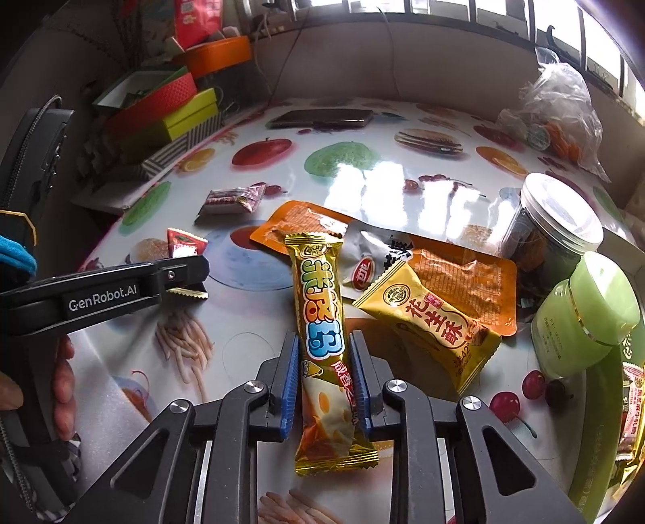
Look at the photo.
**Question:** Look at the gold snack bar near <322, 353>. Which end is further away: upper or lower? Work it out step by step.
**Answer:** Ends: lower <334, 472>; upper <311, 231>
Axis, upper to lower (right, down, forward): x=0.09, y=0.79, z=-0.60
Result: The upper end.

